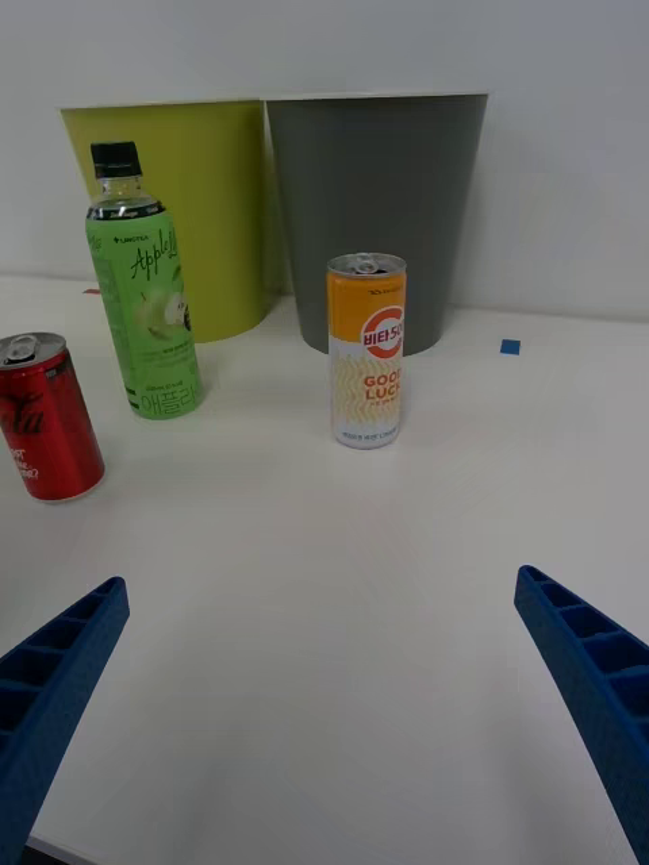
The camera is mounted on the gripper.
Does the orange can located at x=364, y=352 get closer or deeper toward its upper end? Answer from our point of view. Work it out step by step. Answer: Ends: upper x=361, y=253; lower x=367, y=448
Axis, lower to upper (right, down, forward): (-0.07, -0.84, -0.54)
Result: closer
